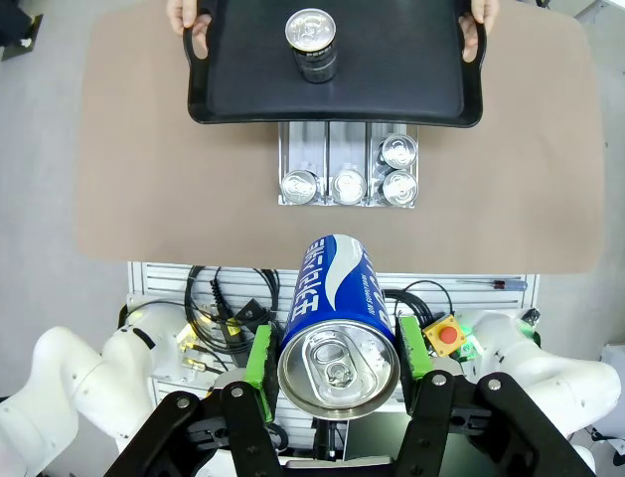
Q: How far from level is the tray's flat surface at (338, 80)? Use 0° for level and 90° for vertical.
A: 3°
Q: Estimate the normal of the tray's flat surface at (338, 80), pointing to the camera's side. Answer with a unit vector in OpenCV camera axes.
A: [-0.10, 0.15, -0.98]
